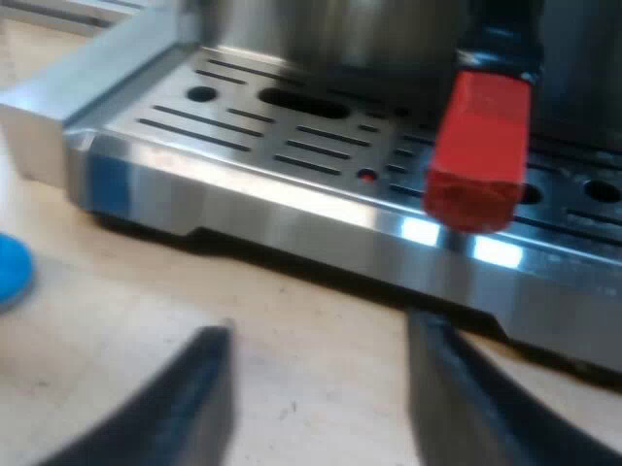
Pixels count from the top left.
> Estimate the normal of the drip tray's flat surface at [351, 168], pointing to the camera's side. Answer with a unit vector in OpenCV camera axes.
[0.04, -0.75, -0.66]
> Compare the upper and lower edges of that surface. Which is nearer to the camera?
the lower edge
